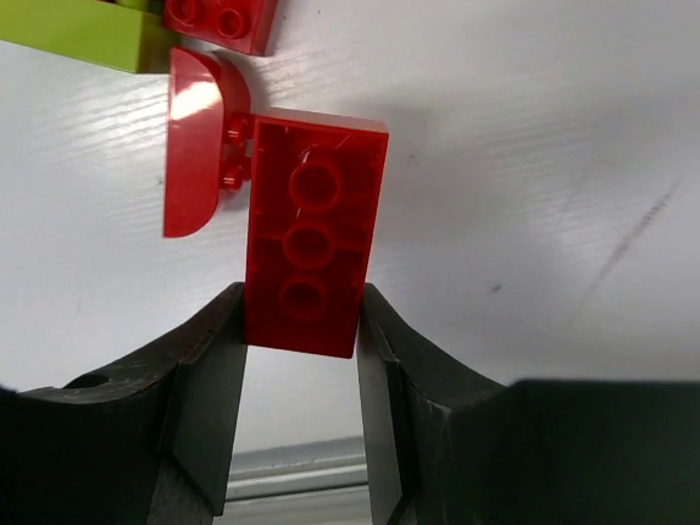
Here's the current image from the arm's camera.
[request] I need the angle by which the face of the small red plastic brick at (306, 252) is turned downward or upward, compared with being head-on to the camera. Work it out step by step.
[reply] Normal (right, down, forward): x=-0.03, y=0.38, z=-0.93
Result: downward by 21°
